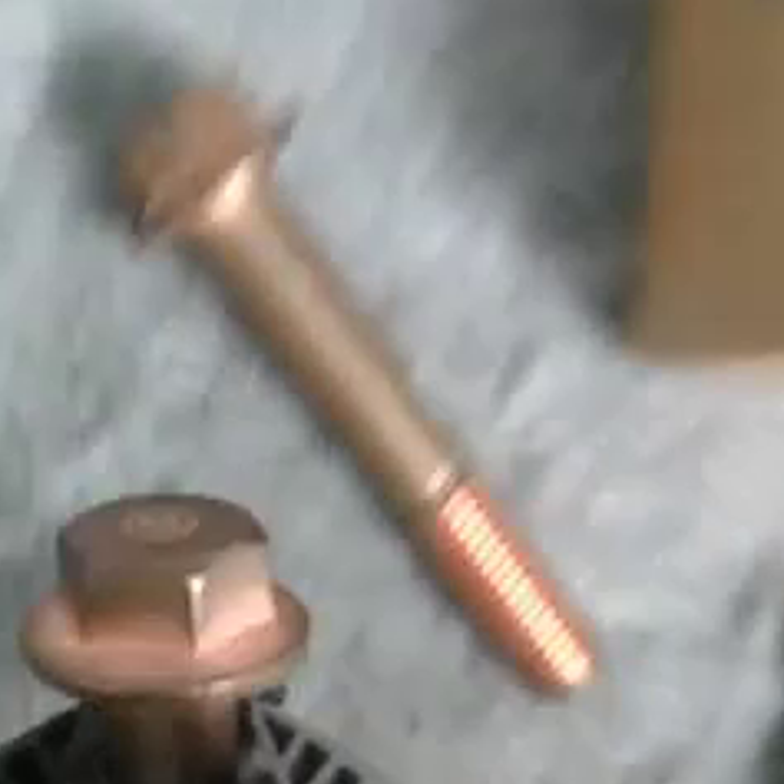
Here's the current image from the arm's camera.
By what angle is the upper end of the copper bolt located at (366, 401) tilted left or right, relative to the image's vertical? 37 degrees left
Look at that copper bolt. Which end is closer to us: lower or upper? Upper
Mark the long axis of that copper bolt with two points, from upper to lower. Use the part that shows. (154, 114) and (578, 686)
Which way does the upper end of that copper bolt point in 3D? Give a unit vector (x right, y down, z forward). [-0.58, -0.78, -0.24]
